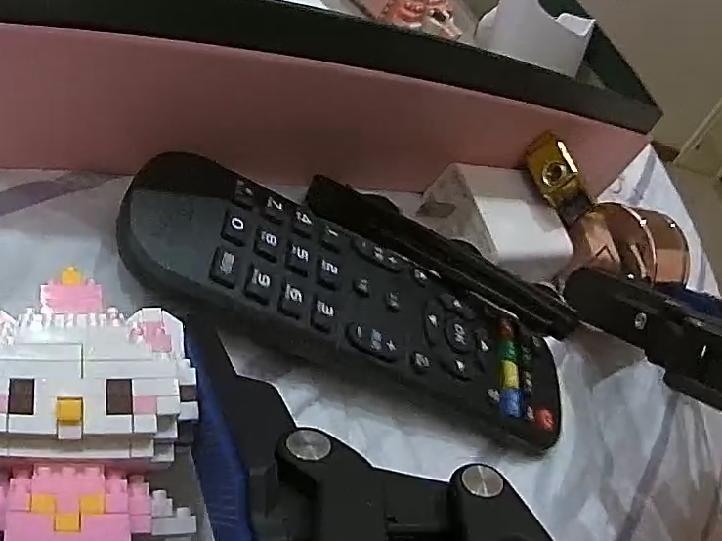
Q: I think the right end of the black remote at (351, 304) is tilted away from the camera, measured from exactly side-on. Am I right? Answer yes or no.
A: Yes.
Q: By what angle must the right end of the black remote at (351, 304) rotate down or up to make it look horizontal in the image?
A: Turn it 26 degrees up.
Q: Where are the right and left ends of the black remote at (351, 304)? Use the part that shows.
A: (570, 414) and (126, 193)
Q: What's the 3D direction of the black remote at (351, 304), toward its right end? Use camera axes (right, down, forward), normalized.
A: x=0.82, y=0.41, z=0.39
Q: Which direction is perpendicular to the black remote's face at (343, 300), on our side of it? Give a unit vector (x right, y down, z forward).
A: x=0.56, y=-0.52, z=-0.64
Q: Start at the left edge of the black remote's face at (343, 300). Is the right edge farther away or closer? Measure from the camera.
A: Farther away.
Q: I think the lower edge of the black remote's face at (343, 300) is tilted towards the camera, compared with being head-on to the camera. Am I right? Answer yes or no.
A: Yes.
